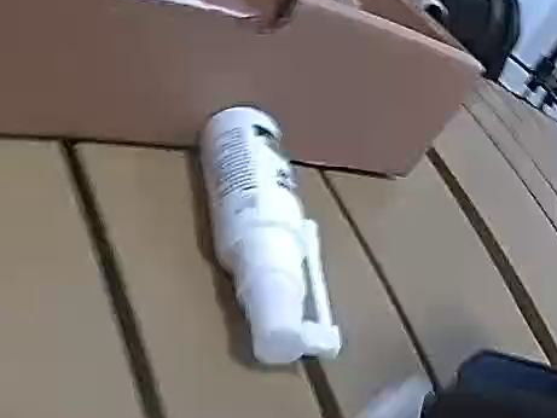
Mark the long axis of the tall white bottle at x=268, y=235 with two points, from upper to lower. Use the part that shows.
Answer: x=231, y=108 and x=298, y=364
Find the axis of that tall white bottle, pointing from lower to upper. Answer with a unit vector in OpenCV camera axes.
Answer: [-0.21, -0.76, 0.62]
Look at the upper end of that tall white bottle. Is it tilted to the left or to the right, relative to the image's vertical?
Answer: Left.
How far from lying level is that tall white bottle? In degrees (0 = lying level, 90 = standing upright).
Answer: 7°.
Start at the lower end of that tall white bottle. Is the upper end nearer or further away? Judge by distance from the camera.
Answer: Further away.
